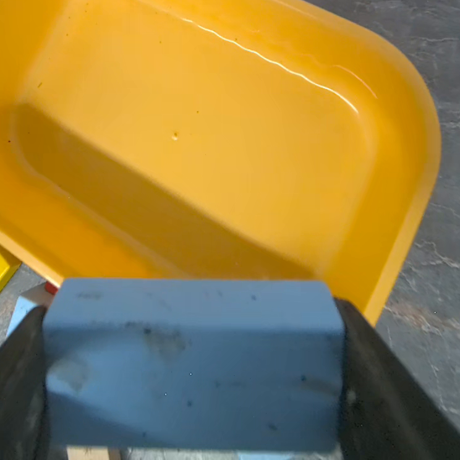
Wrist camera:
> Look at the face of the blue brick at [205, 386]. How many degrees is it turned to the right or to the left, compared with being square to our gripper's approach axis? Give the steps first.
Normal (right, down, forward): x=0.08, y=0.30, z=-0.95
Fingers: x=-0.07, y=-0.70, z=0.71
Result: 0 deg.
